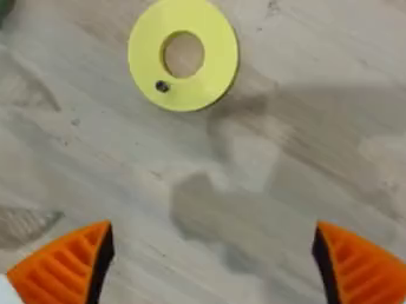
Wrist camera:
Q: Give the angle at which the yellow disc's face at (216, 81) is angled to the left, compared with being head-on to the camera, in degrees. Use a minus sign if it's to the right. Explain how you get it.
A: Normal (right, down, forward): [-0.13, 0.11, -0.99]
Result: 6
